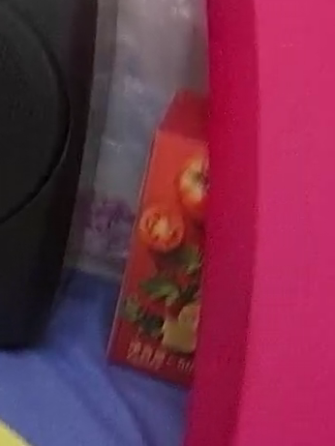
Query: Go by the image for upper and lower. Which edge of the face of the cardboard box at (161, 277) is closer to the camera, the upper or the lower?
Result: Upper.
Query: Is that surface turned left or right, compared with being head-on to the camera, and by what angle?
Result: Left by 12°.
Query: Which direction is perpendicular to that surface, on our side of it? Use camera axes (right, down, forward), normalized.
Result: [-0.19, 0.15, -0.97]
